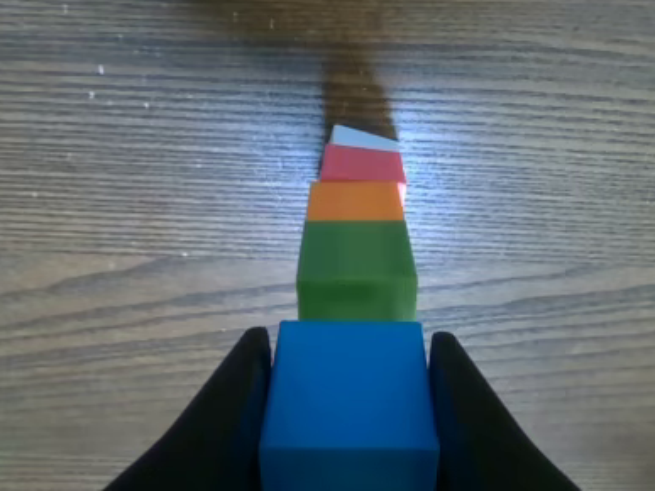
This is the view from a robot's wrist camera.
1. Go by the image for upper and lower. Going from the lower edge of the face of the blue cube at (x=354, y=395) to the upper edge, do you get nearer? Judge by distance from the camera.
no
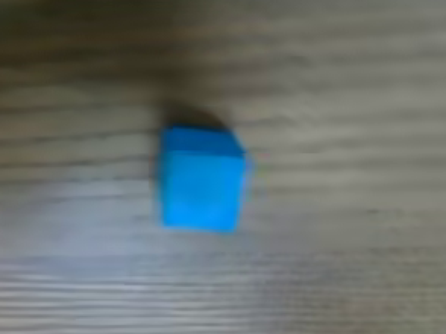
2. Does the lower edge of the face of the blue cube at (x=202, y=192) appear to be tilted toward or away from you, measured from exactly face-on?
away
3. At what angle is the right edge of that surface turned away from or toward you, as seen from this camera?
away by 6 degrees
